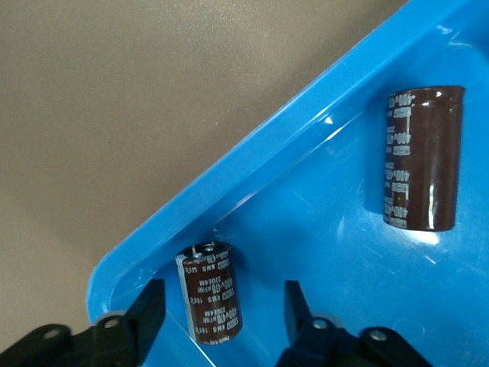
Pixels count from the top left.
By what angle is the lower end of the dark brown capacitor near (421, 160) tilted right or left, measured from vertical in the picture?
left by 4°
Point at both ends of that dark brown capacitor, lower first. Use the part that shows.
(416, 230) and (426, 87)
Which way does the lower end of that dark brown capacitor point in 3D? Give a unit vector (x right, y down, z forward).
(0.02, 0.99, 0.14)
